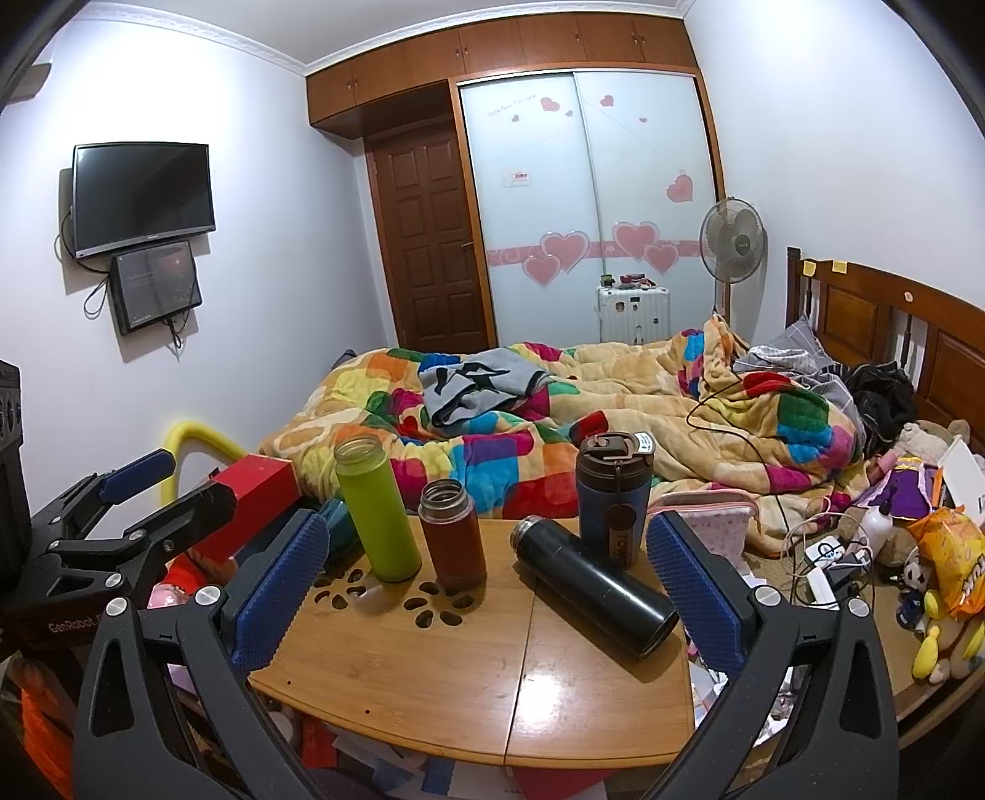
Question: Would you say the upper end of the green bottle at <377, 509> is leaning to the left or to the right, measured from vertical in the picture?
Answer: left

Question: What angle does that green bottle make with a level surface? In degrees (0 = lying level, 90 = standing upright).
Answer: 87 deg

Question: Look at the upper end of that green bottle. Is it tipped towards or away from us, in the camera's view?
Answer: towards

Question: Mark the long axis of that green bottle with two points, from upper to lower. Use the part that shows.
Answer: <354, 437> and <403, 580>

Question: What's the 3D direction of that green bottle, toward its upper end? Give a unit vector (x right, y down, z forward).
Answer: x=-0.14, y=-0.94, z=-0.32

